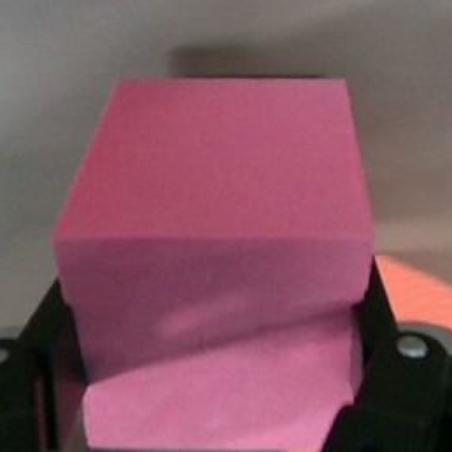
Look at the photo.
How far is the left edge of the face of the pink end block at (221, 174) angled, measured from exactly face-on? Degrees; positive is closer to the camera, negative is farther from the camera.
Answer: -2
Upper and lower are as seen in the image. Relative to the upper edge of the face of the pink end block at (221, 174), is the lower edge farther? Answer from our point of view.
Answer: No
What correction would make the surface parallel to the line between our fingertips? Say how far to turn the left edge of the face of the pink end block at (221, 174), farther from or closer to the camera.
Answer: Turn it farther from the camera by 1°
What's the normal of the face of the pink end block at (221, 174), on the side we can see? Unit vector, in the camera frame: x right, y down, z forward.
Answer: [-0.02, -0.74, -0.67]
